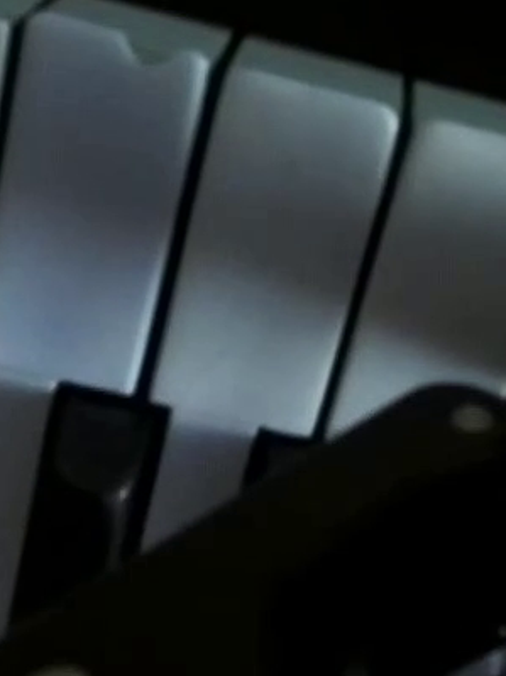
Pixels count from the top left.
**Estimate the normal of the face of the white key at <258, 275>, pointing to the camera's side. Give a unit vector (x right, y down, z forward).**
(-0.10, 0.45, -0.89)

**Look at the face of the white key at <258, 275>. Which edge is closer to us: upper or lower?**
upper

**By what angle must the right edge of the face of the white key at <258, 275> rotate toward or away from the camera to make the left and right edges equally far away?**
turn it away from the camera by 6°

